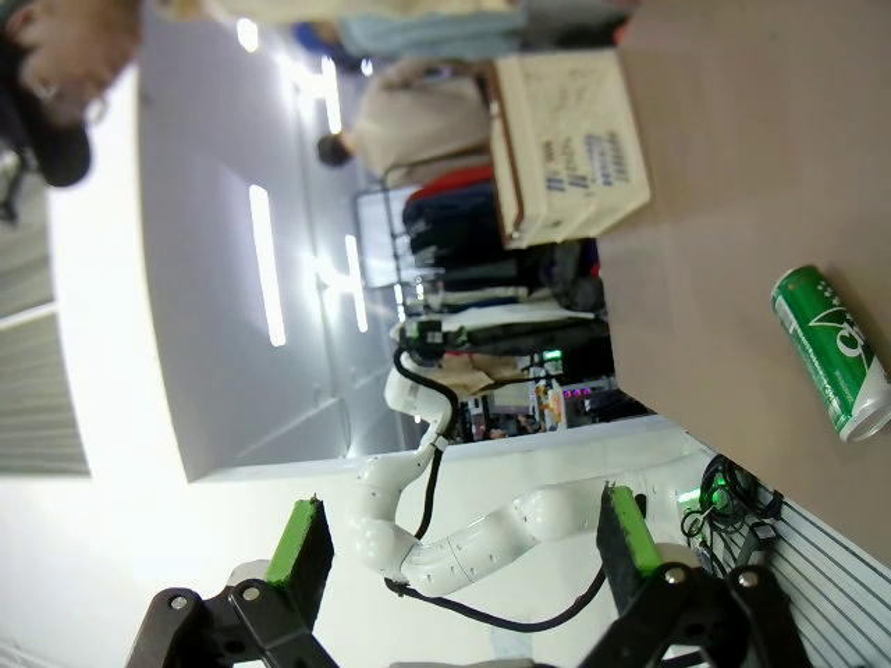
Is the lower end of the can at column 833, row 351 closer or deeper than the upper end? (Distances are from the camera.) closer
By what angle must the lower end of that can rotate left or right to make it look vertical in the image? turn it left by 28°
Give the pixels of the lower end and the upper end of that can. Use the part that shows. column 872, row 434 and column 788, row 272
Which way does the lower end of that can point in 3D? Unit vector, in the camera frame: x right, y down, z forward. (0.02, 0.75, -0.66)
